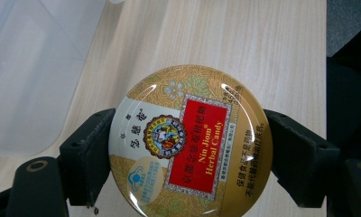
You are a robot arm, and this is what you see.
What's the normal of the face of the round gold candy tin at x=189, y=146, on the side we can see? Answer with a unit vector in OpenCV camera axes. [0.04, -0.13, -0.99]
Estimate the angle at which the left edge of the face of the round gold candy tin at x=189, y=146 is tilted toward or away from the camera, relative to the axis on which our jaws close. 1° away from the camera
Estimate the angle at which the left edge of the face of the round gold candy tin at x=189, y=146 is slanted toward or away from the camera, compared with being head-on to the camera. 5° toward the camera
